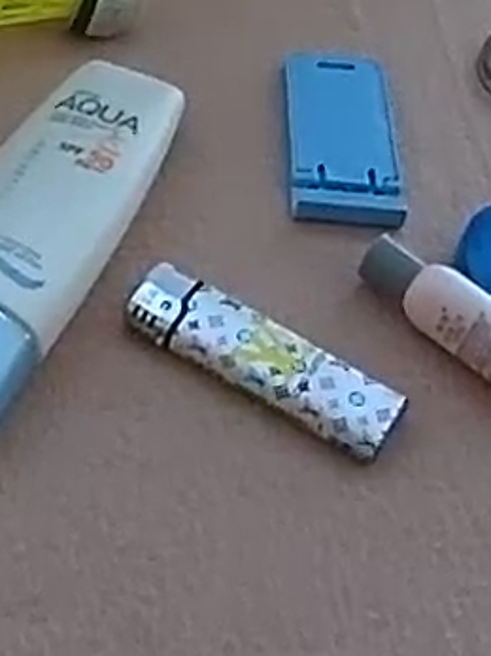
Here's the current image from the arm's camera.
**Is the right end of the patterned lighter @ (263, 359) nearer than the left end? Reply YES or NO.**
YES

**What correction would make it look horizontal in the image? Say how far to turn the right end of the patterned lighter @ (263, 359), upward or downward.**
turn it up by 31°

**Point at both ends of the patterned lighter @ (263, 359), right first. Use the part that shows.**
(388, 435) and (138, 283)

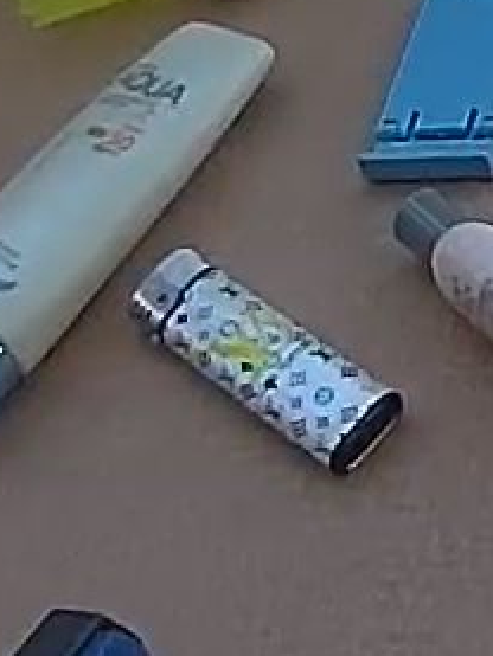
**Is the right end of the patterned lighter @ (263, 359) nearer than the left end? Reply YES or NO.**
YES

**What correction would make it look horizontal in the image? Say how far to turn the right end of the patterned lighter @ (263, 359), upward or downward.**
turn it up by 36°

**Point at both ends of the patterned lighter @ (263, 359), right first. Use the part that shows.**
(382, 443) and (146, 273)

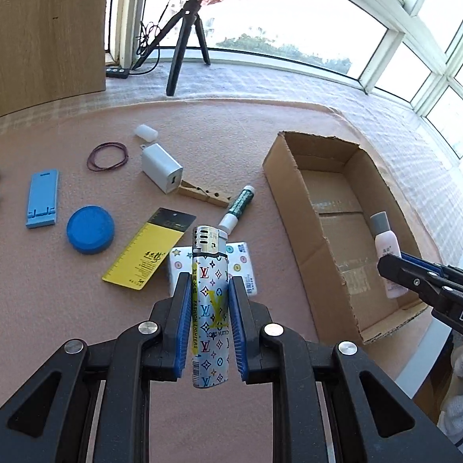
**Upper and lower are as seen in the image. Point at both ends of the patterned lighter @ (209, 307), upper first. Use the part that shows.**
(208, 225) and (211, 388)

